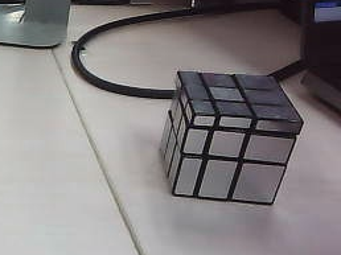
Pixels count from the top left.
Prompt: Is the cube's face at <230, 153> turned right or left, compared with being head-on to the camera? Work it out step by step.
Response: Normal (right, down, forward): (0.14, 0.48, -0.86)
Result: Right

